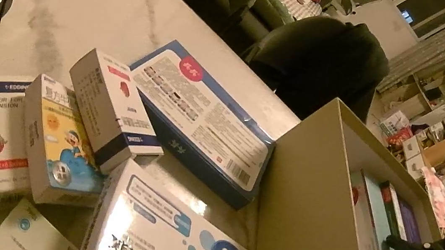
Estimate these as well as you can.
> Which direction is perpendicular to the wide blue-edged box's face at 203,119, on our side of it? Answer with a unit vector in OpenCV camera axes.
x=0.60, y=-0.54, z=-0.59
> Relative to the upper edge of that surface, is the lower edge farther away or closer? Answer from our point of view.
Closer.
